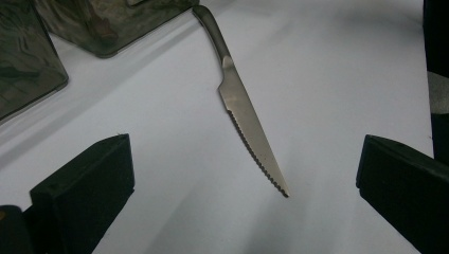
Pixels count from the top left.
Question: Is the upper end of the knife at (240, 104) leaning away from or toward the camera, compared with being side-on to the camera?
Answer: away from the camera

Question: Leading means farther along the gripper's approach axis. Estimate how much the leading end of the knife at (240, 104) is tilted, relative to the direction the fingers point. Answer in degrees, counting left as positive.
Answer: 17

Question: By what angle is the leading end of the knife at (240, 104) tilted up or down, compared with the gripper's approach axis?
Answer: 37° up

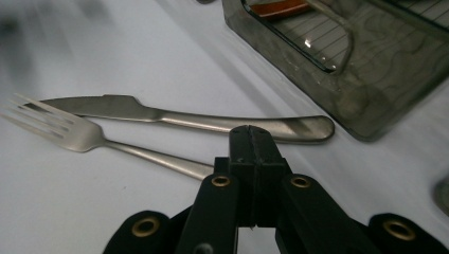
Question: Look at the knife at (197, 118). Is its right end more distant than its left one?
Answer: no

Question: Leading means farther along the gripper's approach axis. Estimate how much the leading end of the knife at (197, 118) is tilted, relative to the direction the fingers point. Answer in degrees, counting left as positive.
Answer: 75

